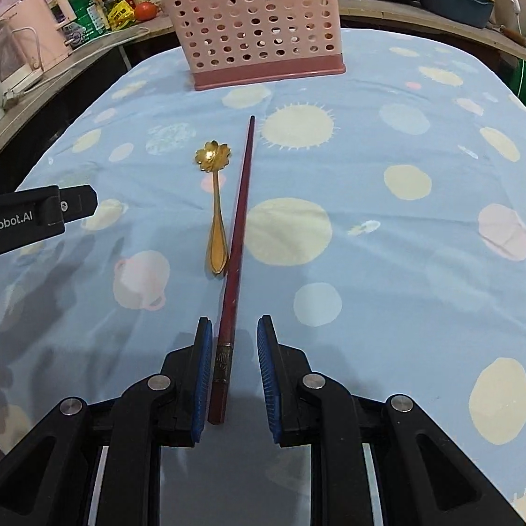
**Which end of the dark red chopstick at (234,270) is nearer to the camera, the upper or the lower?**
Lower

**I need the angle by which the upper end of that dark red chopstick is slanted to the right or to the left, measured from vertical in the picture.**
7° right

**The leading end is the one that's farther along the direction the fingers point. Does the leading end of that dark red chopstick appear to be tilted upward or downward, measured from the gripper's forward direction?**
Up

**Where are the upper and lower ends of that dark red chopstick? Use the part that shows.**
(252,115) and (215,424)

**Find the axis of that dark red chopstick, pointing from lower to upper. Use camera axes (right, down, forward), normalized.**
x=0.05, y=-0.85, z=0.52

